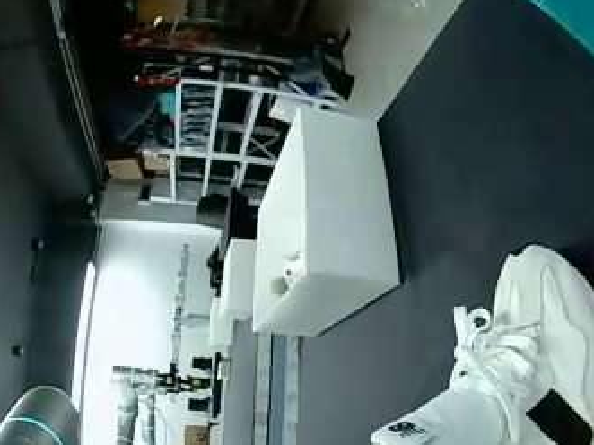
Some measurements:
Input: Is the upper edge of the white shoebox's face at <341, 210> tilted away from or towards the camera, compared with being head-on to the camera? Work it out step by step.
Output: Normal (right, down, forward): (0.33, -0.47, -0.82)
Result: away from the camera
